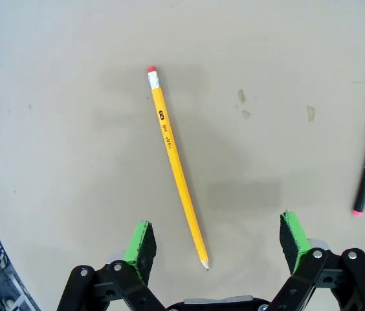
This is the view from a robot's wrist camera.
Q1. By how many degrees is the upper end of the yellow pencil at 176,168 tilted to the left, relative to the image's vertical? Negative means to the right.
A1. 16

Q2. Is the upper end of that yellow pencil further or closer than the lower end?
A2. closer

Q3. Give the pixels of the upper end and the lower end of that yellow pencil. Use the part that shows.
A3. 150,66 and 207,269

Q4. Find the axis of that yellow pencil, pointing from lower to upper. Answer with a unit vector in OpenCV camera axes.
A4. x=-0.25, y=-0.95, z=-0.18

